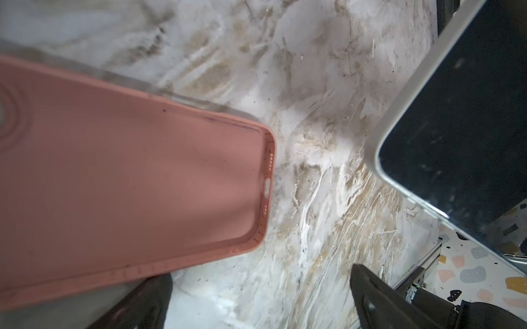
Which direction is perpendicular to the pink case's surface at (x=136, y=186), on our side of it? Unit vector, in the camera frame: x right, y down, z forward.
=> [0.64, 0.08, -0.76]
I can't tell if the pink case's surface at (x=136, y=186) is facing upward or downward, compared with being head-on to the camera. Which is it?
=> Downward.
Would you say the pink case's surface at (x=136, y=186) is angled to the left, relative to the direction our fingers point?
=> Nope.
